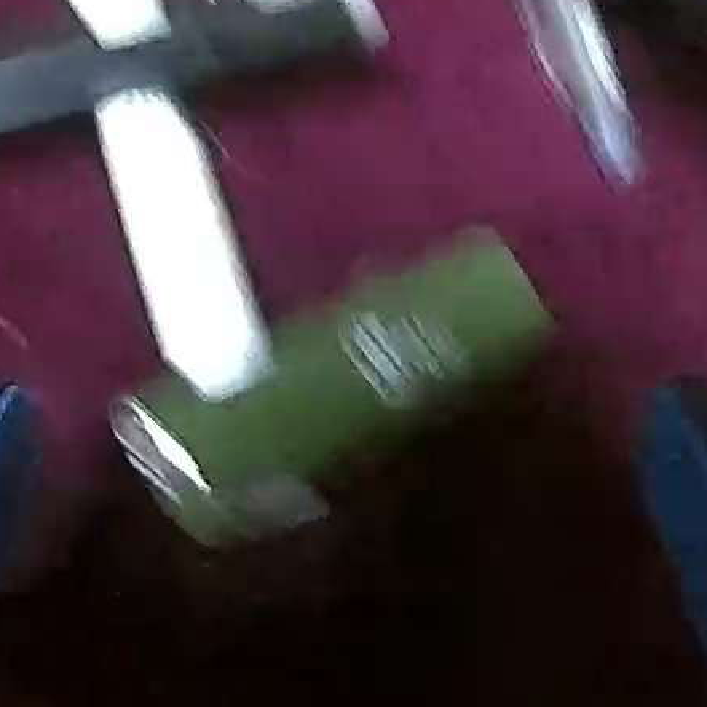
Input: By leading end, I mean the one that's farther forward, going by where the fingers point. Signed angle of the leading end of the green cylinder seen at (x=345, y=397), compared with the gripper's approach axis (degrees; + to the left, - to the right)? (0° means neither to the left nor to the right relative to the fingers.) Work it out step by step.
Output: Ends: right (x=522, y=270); left (x=165, y=516)
Axis, left to right (right, down, forward): [0.75, -0.51, 0.42]
Fingers: [-0.03, -0.47, 0.88]
Result: -53
